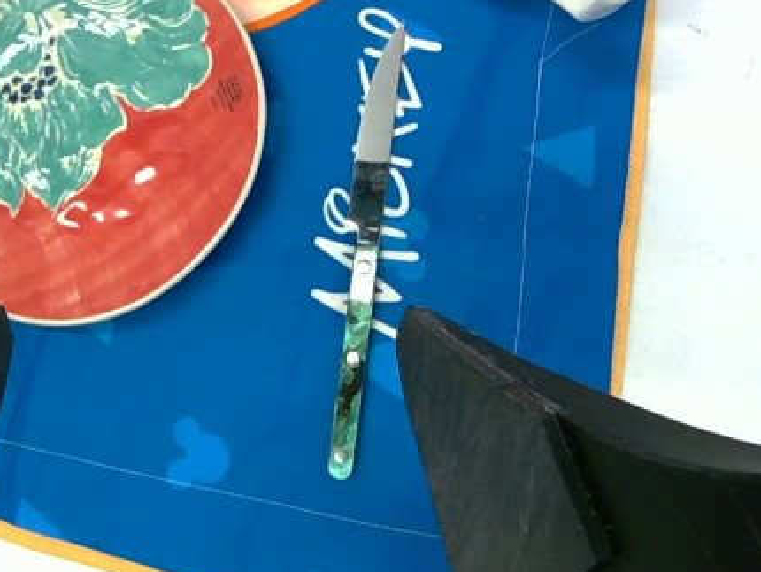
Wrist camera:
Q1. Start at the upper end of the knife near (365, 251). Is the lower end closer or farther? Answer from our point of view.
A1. Closer.

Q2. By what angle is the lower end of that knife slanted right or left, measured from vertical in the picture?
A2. Left by 6°.

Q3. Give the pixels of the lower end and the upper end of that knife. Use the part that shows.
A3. (341, 480) and (386, 24)

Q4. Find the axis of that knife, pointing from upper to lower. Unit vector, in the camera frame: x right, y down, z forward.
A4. x=-0.10, y=0.99, z=-0.11

